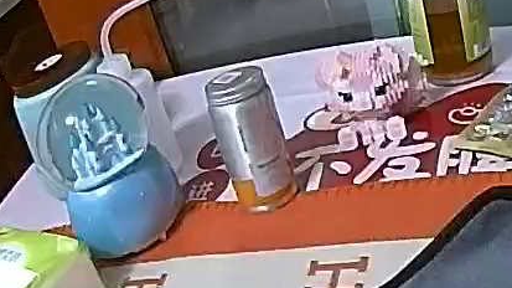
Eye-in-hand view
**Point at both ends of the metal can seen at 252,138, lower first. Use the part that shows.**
271,209 and 234,66

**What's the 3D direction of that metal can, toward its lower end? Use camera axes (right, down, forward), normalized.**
(0.27, 0.91, 0.32)

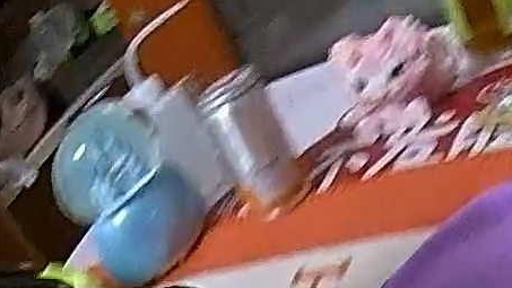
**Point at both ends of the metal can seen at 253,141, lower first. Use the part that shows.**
283,206 and 225,76

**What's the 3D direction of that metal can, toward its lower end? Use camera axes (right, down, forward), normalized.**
(0.46, 0.87, 0.19)

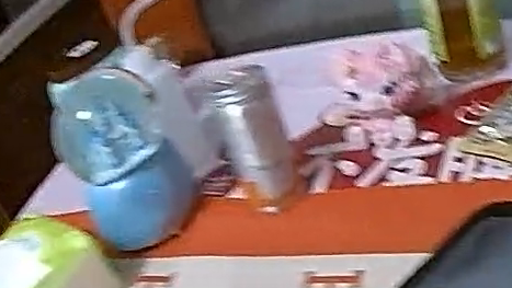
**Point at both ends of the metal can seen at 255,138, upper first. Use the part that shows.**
231,68 and 281,207

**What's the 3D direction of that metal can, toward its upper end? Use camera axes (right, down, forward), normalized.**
(-0.35, -0.88, -0.31)

